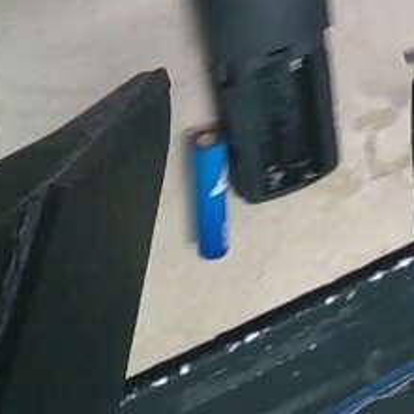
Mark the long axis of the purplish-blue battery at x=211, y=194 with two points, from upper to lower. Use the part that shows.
x=210, y=131 and x=212, y=259
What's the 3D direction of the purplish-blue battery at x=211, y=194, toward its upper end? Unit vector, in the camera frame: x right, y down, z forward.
(-0.03, -0.78, -0.63)
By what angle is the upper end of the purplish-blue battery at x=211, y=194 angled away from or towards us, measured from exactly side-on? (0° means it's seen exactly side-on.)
Towards by 38°
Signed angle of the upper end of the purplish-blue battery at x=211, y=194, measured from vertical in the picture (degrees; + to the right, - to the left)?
-1
